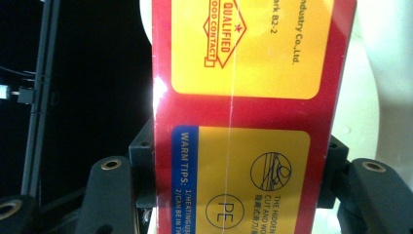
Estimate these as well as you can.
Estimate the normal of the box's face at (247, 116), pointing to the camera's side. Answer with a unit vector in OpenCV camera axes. x=-0.01, y=0.30, z=-0.95
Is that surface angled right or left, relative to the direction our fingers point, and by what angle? Left by 1°
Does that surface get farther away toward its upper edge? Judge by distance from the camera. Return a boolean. False
